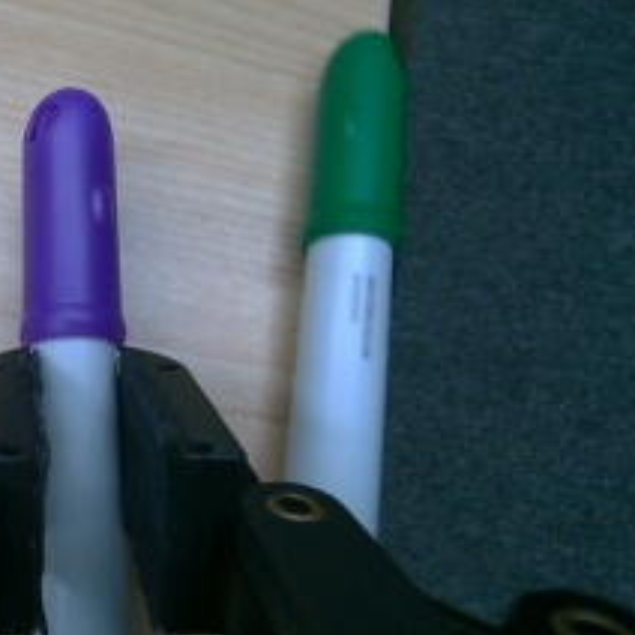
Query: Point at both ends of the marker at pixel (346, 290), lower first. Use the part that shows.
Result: (325, 526) and (368, 33)
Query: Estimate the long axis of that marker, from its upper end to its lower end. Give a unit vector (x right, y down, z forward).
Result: x=-0.07, y=0.93, z=-0.37
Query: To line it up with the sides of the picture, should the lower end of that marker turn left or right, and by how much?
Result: Turn it right by 5 degrees
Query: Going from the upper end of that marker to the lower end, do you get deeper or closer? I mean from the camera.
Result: Closer
